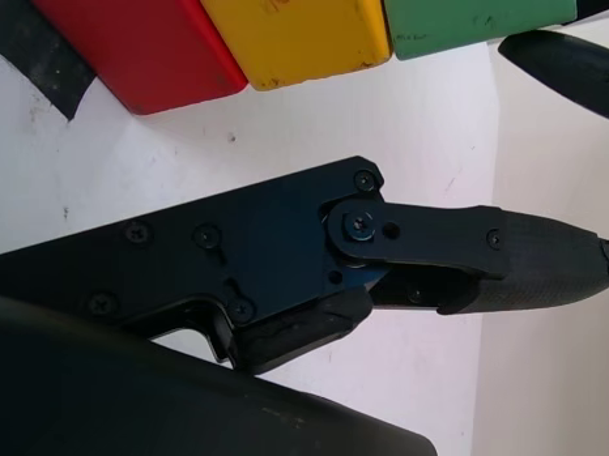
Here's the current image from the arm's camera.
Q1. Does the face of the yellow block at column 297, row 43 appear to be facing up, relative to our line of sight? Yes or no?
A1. No

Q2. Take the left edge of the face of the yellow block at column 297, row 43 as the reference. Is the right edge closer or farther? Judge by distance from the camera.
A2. Closer

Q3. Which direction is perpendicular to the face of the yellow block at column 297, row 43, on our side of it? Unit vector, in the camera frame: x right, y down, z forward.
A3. x=-0.24, y=0.79, z=-0.56

